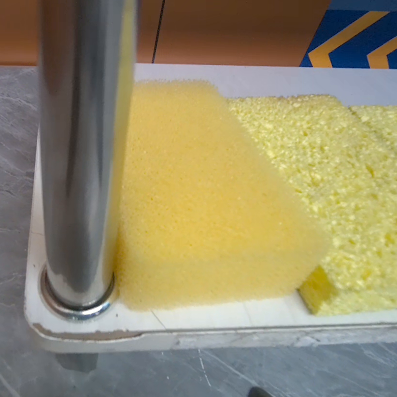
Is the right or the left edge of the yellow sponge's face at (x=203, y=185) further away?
Right.
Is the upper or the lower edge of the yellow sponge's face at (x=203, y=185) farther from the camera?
Upper.
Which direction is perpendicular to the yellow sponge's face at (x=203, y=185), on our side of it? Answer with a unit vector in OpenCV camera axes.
(0.29, -0.70, -0.65)
